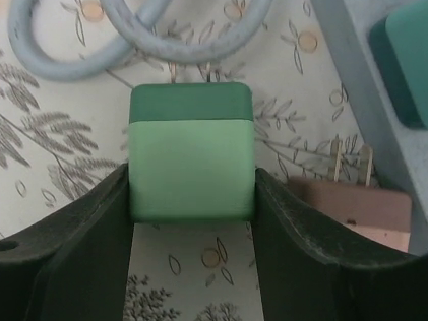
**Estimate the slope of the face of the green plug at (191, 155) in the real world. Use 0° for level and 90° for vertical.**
8 degrees

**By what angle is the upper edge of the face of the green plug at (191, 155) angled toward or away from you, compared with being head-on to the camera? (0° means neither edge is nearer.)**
away by 3 degrees

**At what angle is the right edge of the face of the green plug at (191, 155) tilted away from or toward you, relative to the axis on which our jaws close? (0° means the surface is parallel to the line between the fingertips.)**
0 degrees

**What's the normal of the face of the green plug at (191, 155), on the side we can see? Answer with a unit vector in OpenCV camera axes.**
x=0.03, y=-0.04, z=-1.00

